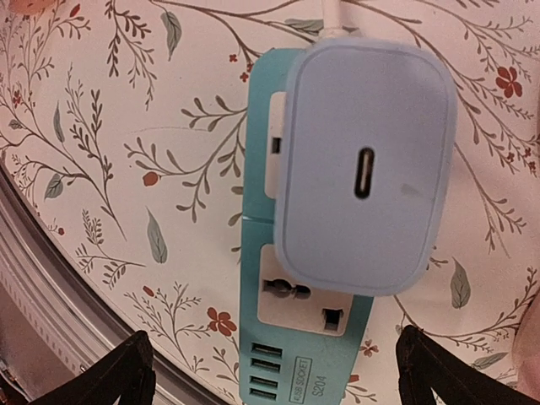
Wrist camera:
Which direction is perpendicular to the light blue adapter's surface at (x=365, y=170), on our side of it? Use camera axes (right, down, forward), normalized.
(-0.29, 0.22, -0.93)
